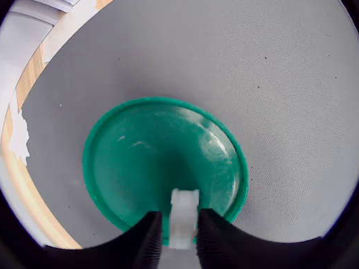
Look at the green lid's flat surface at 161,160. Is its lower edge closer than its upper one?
No
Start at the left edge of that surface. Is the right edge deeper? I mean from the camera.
No
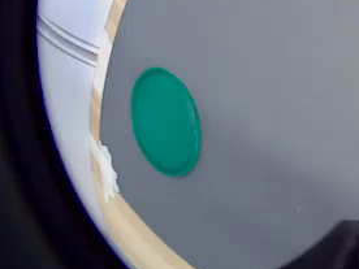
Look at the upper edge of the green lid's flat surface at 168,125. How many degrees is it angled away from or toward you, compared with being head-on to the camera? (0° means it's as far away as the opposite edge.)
1 deg toward me
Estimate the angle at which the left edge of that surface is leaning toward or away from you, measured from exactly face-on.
37 deg away from me
